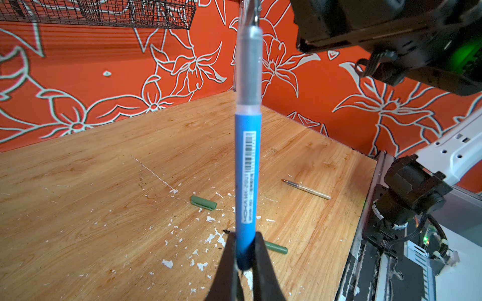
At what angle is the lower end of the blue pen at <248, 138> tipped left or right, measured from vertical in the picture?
1 degree left.
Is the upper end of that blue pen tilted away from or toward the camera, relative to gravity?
Away.
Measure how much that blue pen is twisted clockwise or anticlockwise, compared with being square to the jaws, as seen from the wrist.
1 degree clockwise.
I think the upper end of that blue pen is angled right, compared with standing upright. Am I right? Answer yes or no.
No.
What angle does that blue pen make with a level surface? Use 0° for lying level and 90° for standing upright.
67 degrees.
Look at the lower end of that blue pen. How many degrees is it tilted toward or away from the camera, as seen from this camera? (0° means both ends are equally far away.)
19 degrees away.
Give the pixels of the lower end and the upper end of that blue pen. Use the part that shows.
<245, 270> and <251, 0>
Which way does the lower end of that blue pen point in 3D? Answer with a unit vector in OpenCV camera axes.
x=-0.01, y=0.96, z=0.27
